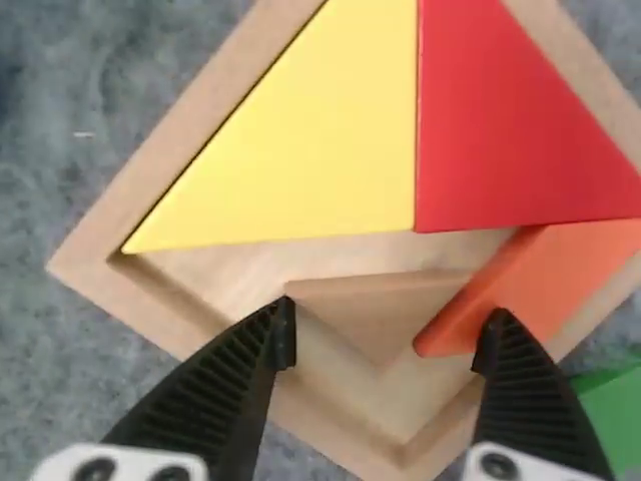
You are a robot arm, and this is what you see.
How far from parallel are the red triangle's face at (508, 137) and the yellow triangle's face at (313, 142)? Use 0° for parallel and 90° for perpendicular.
1 degree
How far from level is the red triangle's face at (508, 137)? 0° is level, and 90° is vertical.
1 degree
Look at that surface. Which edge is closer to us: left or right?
left
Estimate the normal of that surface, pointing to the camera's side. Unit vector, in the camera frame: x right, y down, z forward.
[0.12, 0.25, -0.96]
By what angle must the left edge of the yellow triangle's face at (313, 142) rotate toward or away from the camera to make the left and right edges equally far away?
turn it away from the camera by 6 degrees
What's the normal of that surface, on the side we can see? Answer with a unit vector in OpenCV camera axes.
[0.12, 0.25, -0.96]
